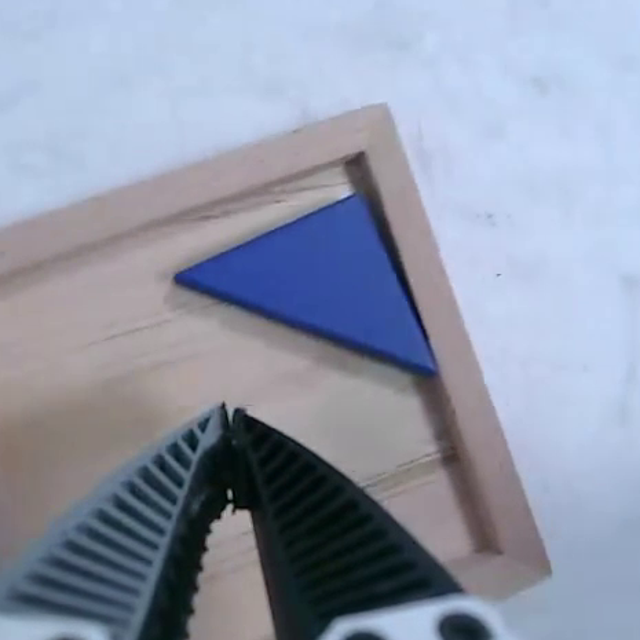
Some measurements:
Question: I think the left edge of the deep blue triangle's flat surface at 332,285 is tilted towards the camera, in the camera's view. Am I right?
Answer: Yes.

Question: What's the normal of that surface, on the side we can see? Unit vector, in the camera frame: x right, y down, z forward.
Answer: [0.12, 0.03, -0.99]

